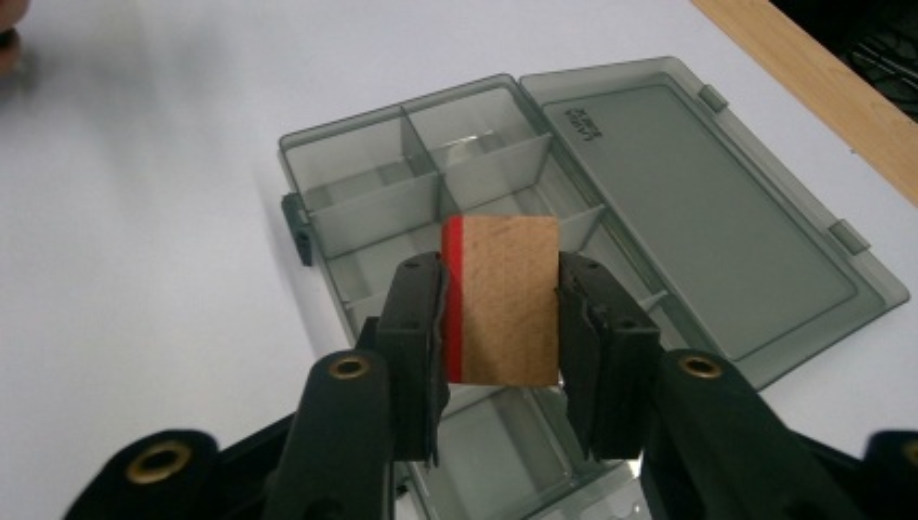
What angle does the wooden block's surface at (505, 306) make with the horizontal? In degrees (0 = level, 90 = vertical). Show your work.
Normal (right, down, forward): [0.04, 0.05, -1.00]
Up: [0.07, -0.47, -0.88]
Result: 31°

